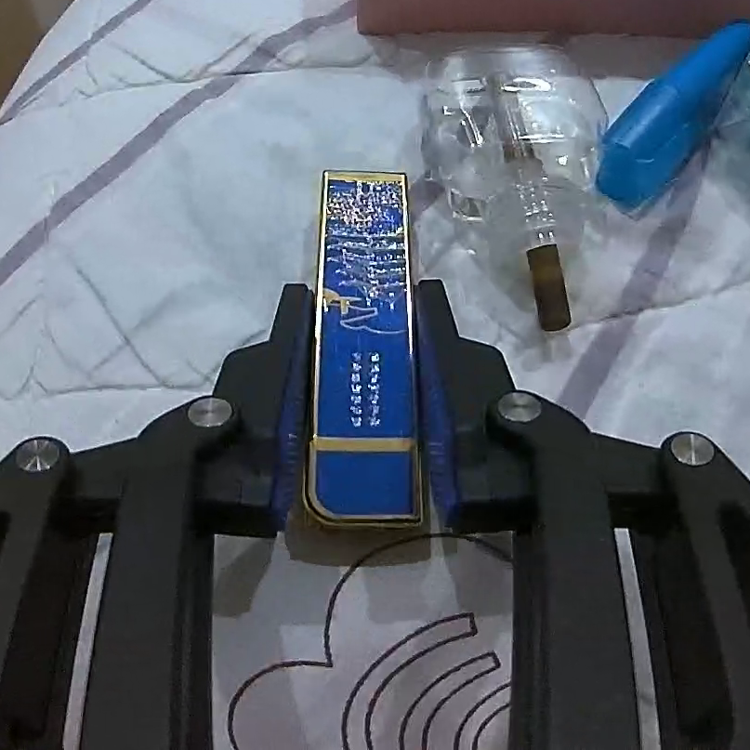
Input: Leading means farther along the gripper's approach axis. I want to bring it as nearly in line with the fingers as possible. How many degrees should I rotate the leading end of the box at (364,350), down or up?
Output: Turn it down by 31 degrees.
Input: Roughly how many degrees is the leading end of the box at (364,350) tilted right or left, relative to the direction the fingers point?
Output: 0 degrees.
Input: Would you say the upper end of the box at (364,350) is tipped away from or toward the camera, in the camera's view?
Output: Away from the camera.
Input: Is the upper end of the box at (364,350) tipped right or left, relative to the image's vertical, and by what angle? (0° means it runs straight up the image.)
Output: Left by 1 degree.
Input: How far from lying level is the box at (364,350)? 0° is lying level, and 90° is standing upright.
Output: 1 degree.
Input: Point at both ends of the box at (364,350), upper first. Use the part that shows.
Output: (360,172) and (367,526)
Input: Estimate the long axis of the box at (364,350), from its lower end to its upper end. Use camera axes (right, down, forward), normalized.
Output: [-0.03, -0.93, 0.37]
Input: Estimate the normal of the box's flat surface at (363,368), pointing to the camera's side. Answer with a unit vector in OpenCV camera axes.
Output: [0.02, -0.37, -0.93]
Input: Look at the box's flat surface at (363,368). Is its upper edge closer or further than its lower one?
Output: Further.
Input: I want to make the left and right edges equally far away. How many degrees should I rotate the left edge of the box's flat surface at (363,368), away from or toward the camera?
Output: 0 degrees.
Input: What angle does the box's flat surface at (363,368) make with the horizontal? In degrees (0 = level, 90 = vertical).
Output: 2 degrees.
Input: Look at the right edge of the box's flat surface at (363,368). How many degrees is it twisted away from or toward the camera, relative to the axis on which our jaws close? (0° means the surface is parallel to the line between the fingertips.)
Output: Toward the camera by 1 degree.
